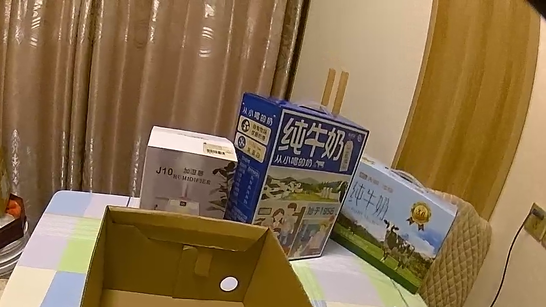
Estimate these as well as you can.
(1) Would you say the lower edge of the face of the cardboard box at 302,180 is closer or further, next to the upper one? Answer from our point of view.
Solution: Further
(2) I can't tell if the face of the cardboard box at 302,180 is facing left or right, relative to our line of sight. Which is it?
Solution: Right
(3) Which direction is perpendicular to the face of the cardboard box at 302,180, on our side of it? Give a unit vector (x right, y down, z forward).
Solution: x=0.60, y=0.34, z=-0.72
